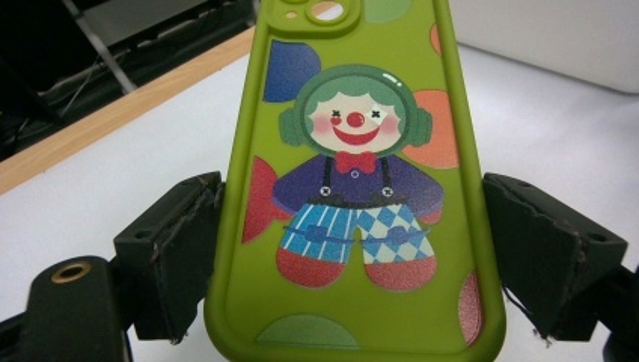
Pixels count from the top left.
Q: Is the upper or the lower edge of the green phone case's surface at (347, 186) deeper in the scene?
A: upper
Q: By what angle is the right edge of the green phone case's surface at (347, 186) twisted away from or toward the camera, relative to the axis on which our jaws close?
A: 2 degrees toward
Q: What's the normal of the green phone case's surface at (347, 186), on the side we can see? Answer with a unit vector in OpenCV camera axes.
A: [-0.03, -0.42, -0.91]
